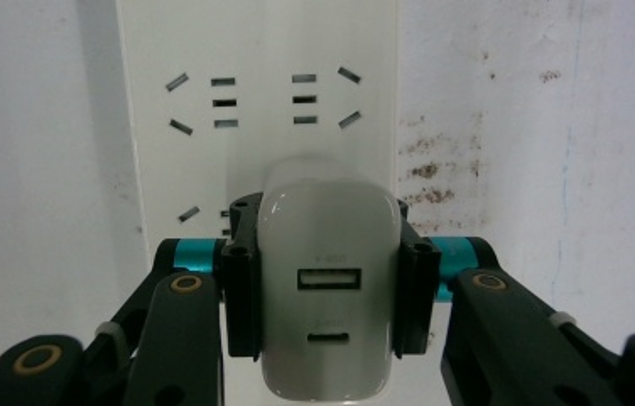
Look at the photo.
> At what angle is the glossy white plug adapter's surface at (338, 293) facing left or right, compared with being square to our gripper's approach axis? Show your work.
Normal (right, down, forward): x=0.11, y=0.22, z=-0.97
Fingers: x=-0.11, y=-0.31, z=0.94
Result: 0 degrees
